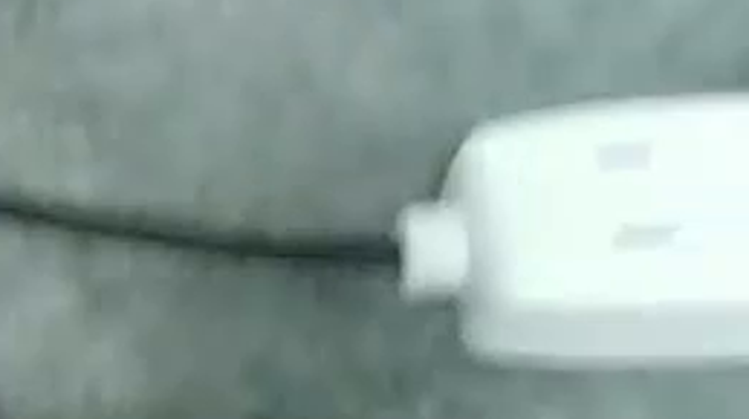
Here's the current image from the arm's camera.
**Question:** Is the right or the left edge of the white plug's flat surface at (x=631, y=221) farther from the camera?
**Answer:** The right edge.

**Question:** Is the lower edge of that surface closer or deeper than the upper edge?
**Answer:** Closer.

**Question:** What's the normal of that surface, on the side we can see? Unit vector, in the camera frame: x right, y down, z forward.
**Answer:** [0.11, -0.38, -0.92]

